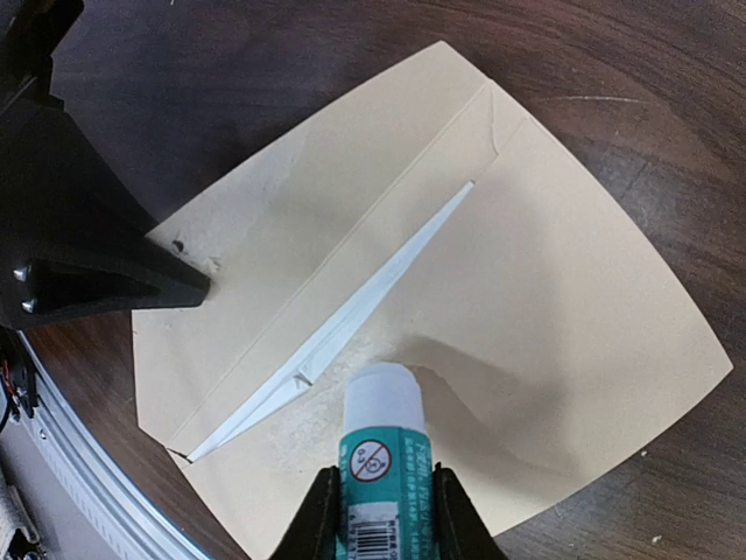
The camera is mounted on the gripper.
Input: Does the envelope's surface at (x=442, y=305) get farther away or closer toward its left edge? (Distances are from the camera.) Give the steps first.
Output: Normal (right, down, forward): (-0.37, 0.10, -0.92)
Result: Farther away
